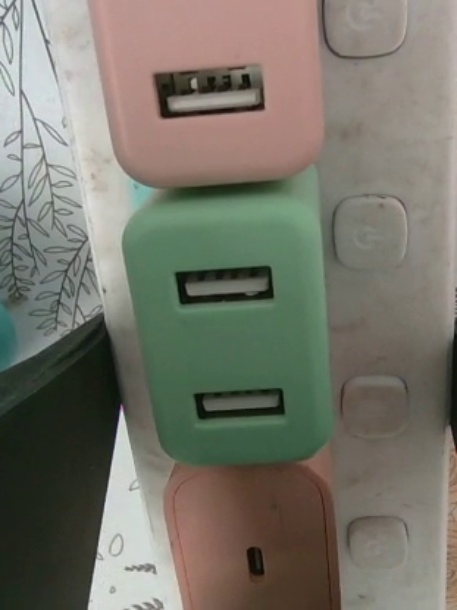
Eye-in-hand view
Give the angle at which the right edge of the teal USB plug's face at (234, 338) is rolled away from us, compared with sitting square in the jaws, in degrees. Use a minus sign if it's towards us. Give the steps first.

Normal (right, down, forward): [-0.11, 0.40, -0.91]
Line between the fingertips: [0.99, 0.01, -0.12]
Result: 0

